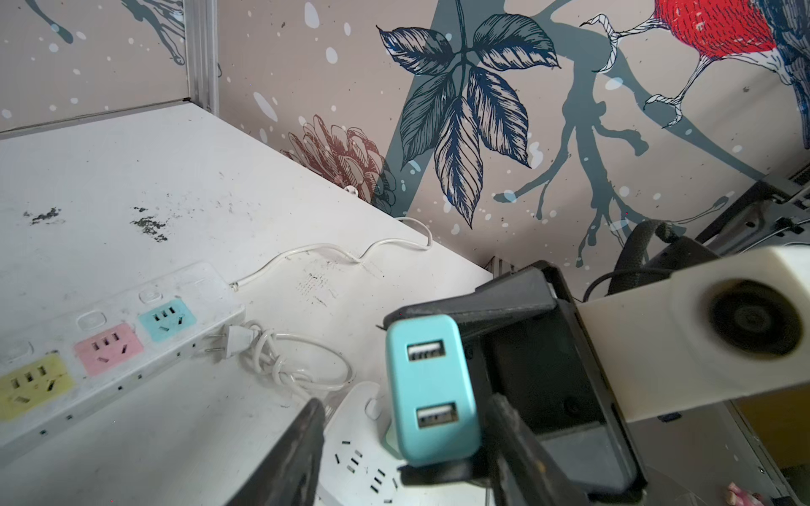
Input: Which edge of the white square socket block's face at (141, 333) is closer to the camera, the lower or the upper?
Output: Lower.
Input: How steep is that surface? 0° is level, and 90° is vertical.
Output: 1°.
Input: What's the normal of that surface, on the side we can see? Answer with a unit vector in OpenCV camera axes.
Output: x=0.39, y=-0.69, z=-0.62
